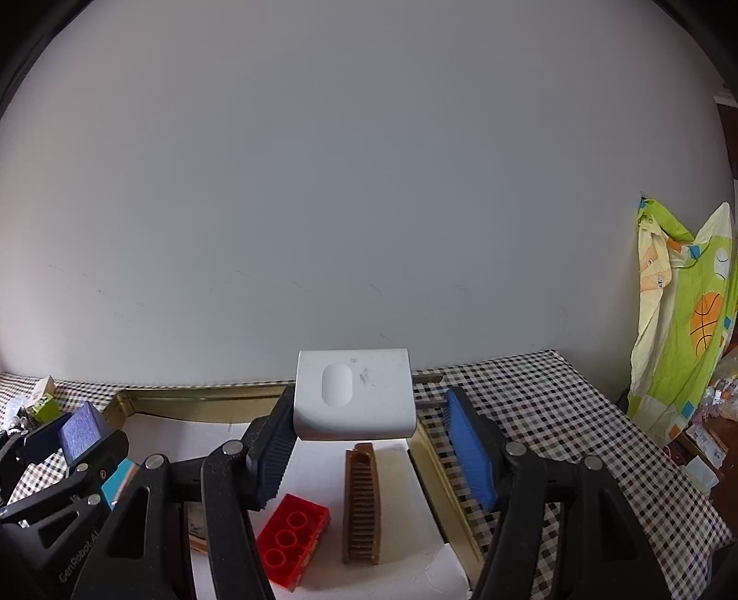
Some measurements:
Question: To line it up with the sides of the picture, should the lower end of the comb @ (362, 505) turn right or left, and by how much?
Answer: Turn it 1° left.

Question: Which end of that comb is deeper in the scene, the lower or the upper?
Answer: Upper.

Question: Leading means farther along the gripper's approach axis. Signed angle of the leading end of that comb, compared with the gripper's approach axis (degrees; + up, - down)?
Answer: 10

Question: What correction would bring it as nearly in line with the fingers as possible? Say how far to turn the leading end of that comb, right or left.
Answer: Turn it 1° right.

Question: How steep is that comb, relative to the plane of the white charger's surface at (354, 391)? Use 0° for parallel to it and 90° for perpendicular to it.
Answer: 27°.

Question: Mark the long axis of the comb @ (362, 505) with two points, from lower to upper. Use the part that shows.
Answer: (363, 565) and (361, 443)

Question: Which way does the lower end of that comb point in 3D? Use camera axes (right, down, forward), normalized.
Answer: [0.02, 0.36, -0.93]

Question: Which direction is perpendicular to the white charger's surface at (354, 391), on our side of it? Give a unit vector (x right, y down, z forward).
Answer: [-0.01, -0.67, -0.74]

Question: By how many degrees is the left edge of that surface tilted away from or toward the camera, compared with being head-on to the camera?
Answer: 3° away.

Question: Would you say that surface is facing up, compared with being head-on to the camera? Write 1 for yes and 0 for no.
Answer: 1

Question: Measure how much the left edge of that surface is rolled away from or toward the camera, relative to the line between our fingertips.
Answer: 0°.

